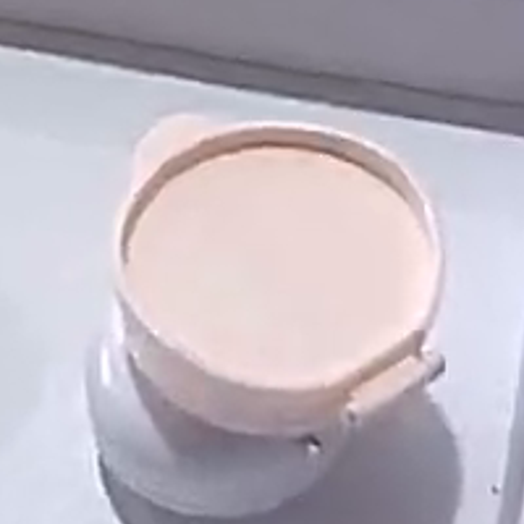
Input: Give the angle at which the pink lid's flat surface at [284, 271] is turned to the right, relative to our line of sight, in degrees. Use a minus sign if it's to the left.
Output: 5
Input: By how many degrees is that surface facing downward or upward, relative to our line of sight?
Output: 40° upward
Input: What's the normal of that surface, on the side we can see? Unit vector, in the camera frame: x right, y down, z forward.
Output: x=0.06, y=-0.64, z=-0.76
